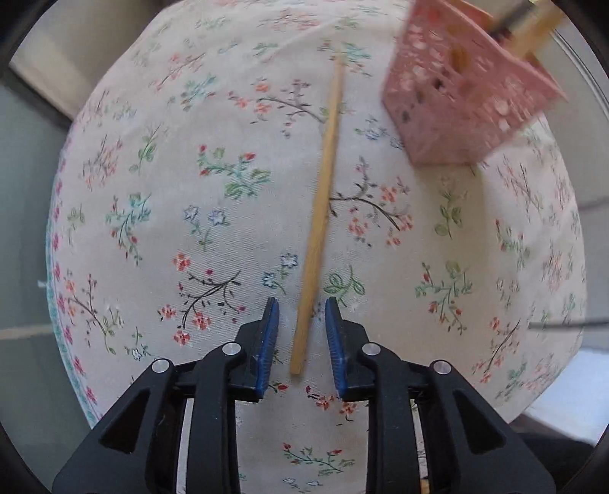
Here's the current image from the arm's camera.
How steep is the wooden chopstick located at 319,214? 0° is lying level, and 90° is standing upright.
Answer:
1°
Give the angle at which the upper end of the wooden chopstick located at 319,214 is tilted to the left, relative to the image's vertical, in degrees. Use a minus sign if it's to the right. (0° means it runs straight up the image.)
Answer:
-8
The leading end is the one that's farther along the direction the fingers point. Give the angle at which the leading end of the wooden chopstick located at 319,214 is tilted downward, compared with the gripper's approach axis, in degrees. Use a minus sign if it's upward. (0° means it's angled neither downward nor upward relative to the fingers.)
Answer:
-67
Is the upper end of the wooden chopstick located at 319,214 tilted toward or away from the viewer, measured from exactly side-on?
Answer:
away from the viewer
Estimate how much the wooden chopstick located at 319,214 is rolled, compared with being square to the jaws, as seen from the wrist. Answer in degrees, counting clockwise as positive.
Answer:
9
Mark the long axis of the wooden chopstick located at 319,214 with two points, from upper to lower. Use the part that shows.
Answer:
340,56 and 294,374
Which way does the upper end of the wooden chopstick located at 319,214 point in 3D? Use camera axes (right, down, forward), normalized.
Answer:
[0.15, -0.98, 0.14]
